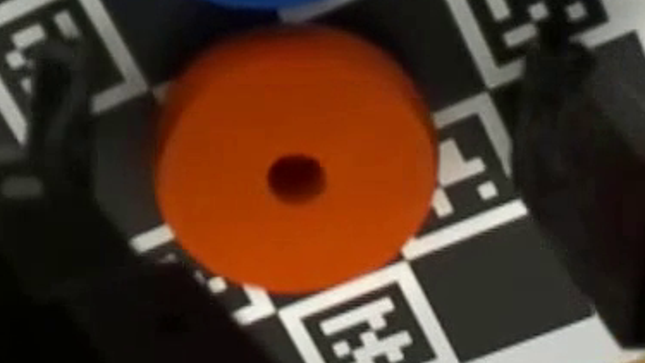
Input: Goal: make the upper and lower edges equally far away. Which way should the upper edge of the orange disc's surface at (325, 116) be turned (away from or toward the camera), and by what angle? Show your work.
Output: Normal (right, down, forward): x=0.12, y=0.49, z=-0.86
Result: Turn it 27 deg away from the camera.
